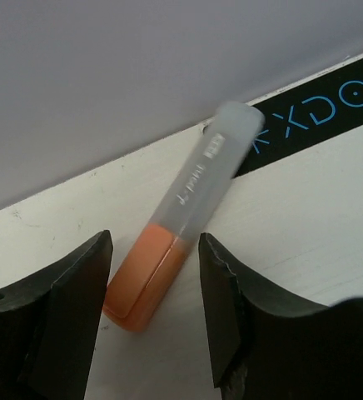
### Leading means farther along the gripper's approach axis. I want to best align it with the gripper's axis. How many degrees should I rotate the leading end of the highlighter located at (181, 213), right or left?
Turn it left by 32 degrees

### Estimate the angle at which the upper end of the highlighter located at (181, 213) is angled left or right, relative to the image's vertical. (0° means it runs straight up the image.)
Right by 31 degrees

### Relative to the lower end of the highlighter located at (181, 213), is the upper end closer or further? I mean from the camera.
Further

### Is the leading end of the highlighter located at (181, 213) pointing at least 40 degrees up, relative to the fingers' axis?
Nope

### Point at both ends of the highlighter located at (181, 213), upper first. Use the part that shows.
(247, 103) and (115, 323)

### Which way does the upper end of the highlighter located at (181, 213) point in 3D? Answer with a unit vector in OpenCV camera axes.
[0.50, -0.82, 0.30]

